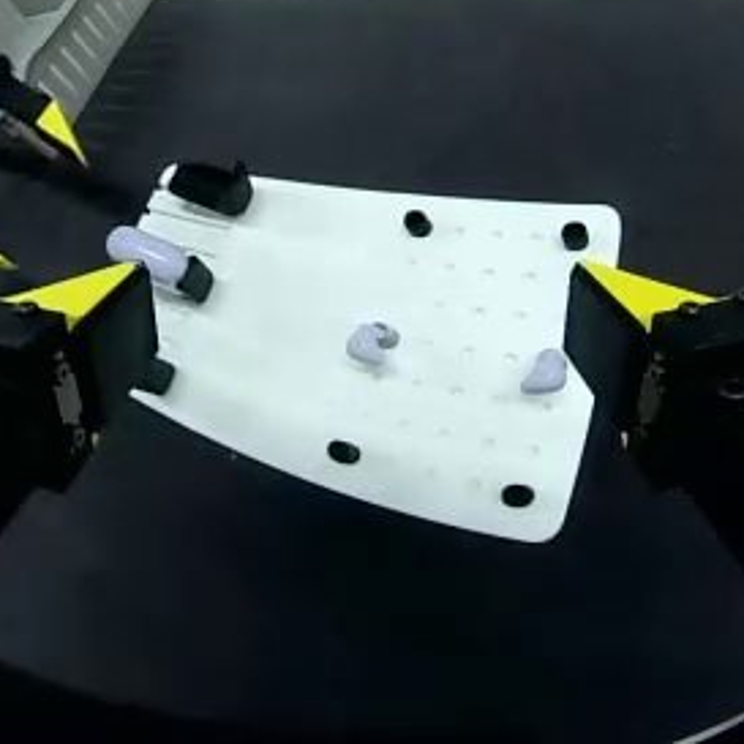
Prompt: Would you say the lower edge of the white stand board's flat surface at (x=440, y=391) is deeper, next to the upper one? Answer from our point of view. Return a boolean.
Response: False

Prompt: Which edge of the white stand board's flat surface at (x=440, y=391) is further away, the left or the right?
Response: Left.

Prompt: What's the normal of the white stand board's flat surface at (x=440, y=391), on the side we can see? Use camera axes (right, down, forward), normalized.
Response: x=-0.37, y=-0.22, z=-0.90

